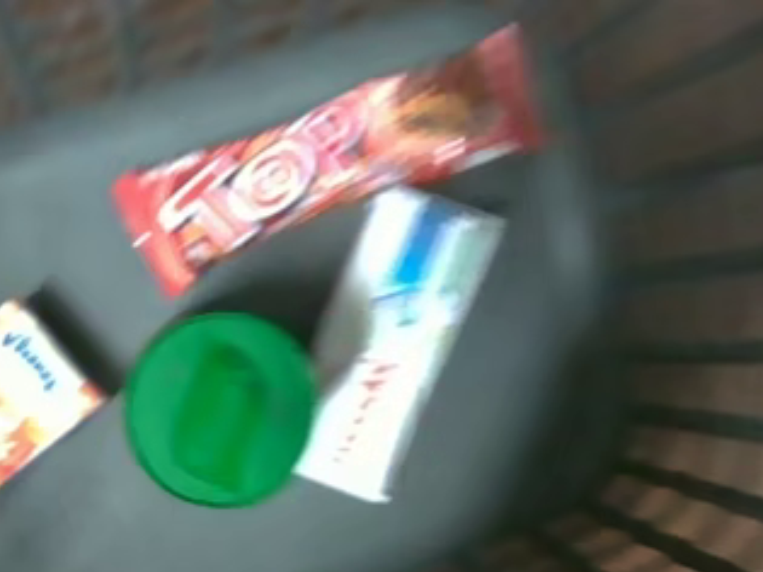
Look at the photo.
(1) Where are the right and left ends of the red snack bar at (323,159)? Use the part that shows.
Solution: (533,79) and (129,234)
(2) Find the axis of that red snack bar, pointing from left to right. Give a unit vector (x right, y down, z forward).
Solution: x=0.86, y=-0.36, z=0.35
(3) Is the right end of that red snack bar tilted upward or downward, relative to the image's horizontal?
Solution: Up.
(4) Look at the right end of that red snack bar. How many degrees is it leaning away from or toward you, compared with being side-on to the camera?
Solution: 21° away.
